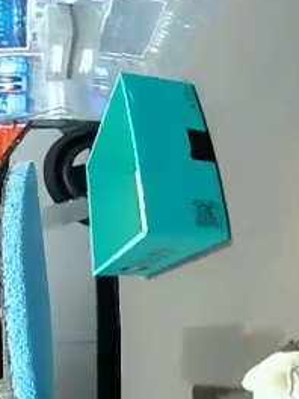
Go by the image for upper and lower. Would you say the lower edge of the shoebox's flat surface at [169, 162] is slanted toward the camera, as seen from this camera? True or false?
True.
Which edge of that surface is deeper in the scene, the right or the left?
Right.
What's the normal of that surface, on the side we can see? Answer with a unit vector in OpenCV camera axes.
(0.37, -0.38, -0.85)
